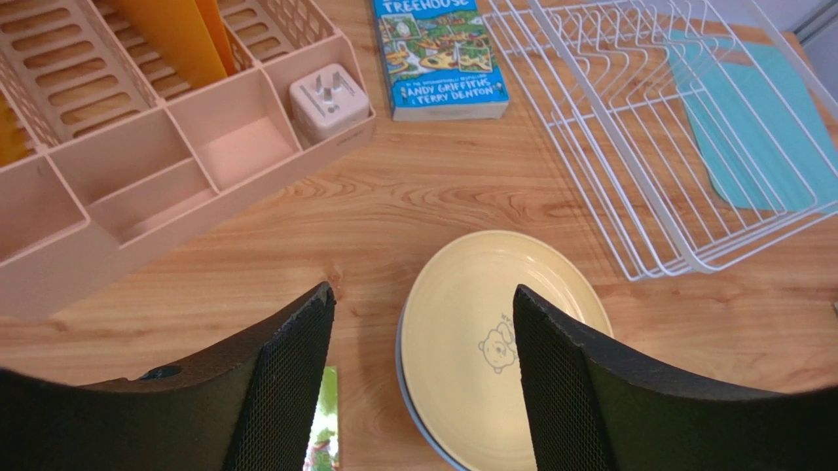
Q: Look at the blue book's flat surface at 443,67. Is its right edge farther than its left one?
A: Yes.
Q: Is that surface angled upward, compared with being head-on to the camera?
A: Yes.
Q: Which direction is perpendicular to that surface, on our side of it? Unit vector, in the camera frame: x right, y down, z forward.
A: (0.15, -0.39, -0.91)
